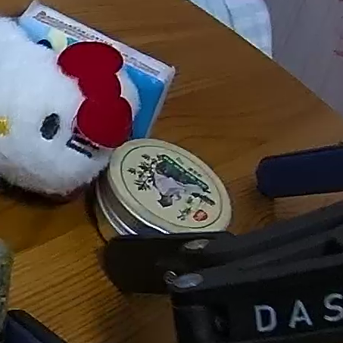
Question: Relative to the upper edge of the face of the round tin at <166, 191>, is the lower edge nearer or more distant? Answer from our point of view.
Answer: nearer

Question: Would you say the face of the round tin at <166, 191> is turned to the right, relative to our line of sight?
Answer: yep

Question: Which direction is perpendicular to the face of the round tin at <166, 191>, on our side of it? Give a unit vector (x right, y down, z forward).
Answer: [0.39, -0.70, -0.60]

